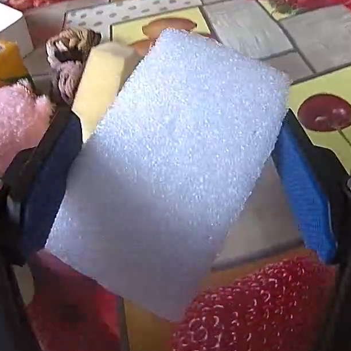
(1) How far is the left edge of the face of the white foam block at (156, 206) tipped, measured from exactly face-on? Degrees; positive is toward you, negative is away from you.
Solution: -9
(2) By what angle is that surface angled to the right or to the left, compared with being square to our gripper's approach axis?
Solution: 8° to the left
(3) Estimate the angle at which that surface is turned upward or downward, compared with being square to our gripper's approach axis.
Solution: 39° upward
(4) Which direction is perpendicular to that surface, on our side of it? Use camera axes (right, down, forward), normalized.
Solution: (-0.10, 0.01, -0.99)
